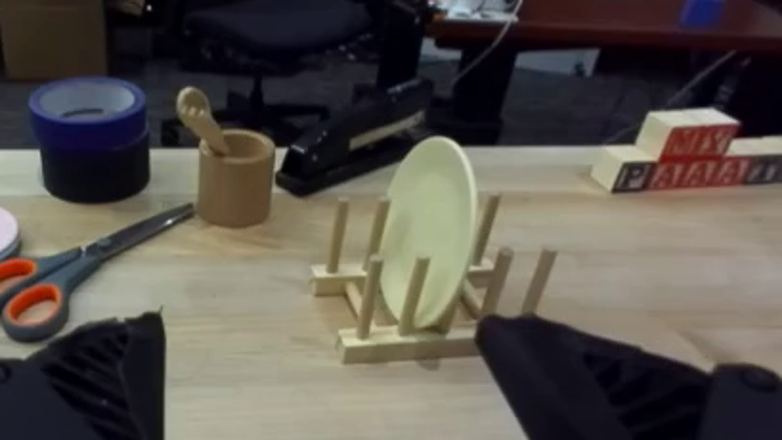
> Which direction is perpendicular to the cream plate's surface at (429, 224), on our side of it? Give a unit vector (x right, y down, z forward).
[-0.91, -0.12, -0.40]
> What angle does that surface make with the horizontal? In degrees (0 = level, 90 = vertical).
81°
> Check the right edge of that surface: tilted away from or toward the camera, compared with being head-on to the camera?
toward
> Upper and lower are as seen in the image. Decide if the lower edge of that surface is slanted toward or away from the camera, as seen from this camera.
toward
